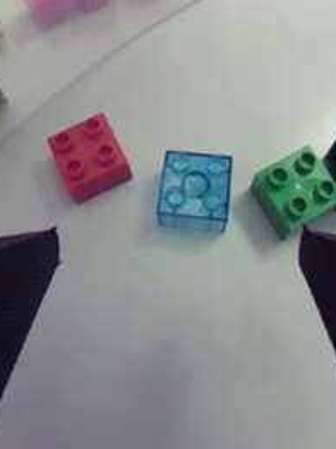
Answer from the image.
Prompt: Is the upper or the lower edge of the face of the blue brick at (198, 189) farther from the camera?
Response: the upper edge

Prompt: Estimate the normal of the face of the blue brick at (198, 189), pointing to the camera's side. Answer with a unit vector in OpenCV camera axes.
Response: [-0.04, -0.26, -0.97]

